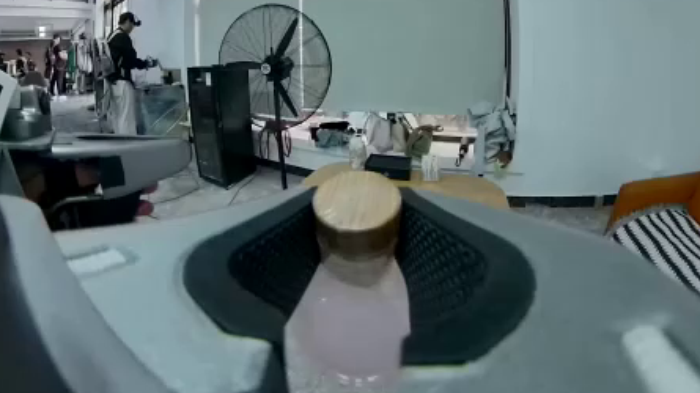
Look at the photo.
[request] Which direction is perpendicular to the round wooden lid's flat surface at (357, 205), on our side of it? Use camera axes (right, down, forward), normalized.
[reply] (-0.06, -0.57, -0.82)
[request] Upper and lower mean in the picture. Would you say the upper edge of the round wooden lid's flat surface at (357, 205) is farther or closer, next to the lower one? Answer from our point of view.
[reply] farther
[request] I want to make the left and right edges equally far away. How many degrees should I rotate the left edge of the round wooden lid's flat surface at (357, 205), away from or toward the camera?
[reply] turn it toward the camera by 3°
